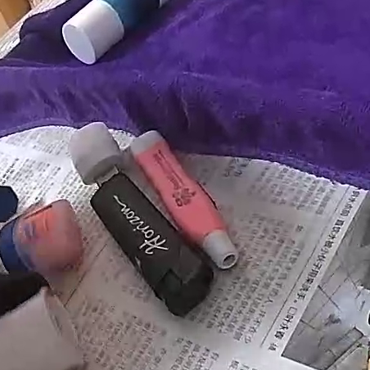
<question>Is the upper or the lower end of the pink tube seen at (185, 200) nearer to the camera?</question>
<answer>Lower</answer>
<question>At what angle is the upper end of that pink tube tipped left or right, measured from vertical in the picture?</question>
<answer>35 degrees left</answer>
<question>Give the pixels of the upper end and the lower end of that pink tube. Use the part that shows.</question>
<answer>(140, 133) and (232, 266)</answer>
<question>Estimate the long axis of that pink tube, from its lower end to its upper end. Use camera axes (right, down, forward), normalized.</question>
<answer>(-0.40, -0.54, 0.74)</answer>
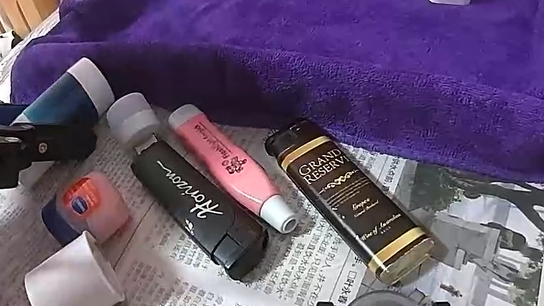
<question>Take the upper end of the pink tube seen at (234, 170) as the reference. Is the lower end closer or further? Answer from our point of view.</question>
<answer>Closer</answer>
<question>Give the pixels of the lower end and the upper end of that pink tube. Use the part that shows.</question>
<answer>(295, 231) and (176, 108)</answer>
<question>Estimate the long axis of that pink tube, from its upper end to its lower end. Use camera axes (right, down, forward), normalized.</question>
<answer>(0.59, 0.52, -0.62)</answer>
